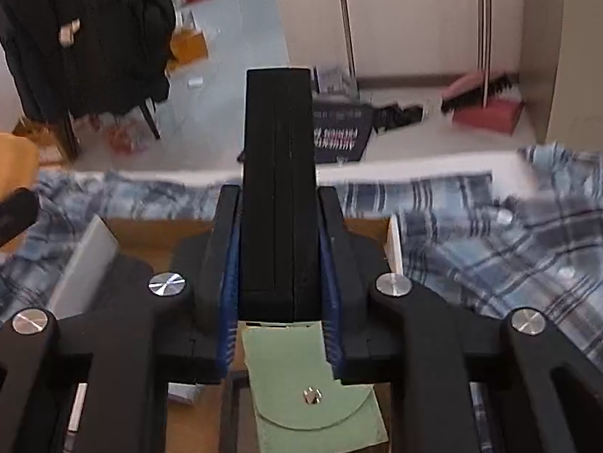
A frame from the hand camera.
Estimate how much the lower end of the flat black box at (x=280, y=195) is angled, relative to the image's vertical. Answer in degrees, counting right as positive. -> 1
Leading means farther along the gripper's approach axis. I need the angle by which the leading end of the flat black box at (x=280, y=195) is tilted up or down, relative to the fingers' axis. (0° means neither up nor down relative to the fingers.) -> 32° up
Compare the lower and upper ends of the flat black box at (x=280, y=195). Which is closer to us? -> the lower end
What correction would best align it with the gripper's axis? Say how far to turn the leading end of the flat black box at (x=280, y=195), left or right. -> turn it 1° right
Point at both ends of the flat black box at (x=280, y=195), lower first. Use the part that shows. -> (x=283, y=323) and (x=277, y=67)
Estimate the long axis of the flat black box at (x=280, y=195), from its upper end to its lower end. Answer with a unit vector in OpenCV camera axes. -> (0.05, 0.91, -0.42)
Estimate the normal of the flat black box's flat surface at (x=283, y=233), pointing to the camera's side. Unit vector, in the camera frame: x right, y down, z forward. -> (-0.01, -0.44, -0.90)
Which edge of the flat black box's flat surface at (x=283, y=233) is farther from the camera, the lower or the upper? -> the upper edge
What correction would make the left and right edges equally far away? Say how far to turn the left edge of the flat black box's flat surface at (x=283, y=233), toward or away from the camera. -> turn it 2° toward the camera
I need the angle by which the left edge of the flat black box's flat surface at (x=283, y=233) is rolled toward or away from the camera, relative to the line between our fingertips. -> 4° away from the camera
